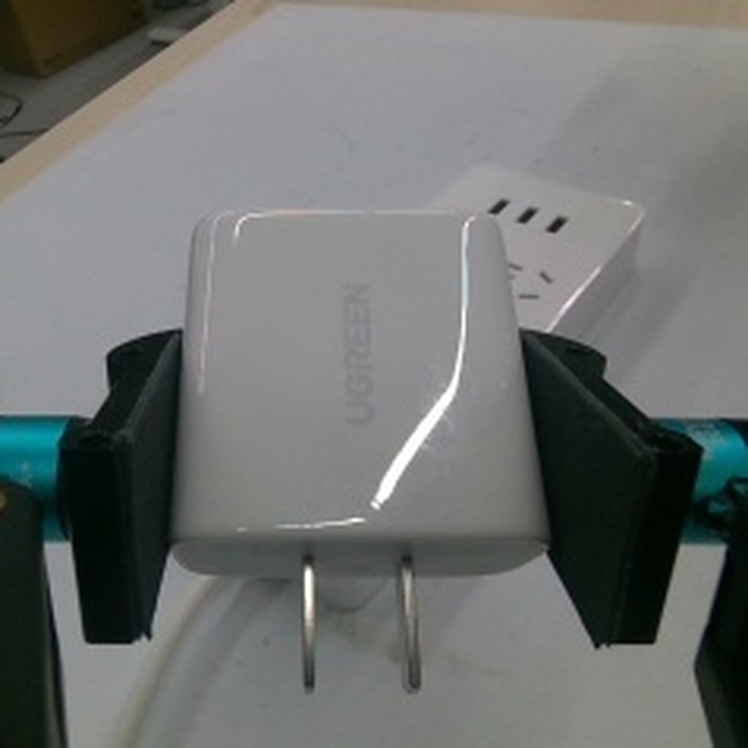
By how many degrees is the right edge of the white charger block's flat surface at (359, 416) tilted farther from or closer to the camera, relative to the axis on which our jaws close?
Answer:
Closer by 2 degrees.
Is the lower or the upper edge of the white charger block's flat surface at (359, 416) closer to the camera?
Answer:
Lower.
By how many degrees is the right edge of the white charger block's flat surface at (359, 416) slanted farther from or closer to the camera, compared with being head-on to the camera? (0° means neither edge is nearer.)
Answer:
Farther by 4 degrees.
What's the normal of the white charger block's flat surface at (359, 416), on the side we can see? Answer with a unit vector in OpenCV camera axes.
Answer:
[0.09, -0.44, -0.89]
